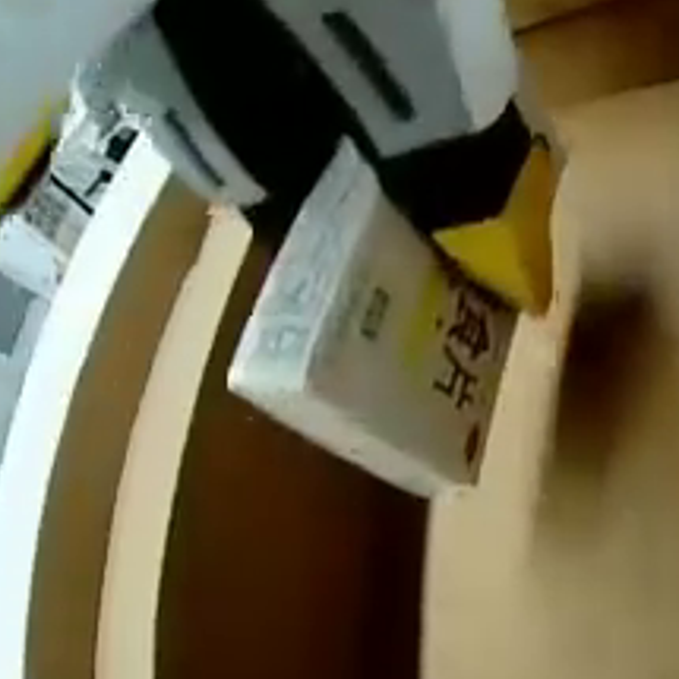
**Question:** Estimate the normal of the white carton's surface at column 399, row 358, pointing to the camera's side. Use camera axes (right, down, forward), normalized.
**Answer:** (0.65, -0.05, -0.76)

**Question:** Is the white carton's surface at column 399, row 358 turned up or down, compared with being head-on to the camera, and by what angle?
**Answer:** up by 2°

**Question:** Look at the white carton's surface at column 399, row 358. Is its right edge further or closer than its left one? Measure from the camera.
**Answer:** further

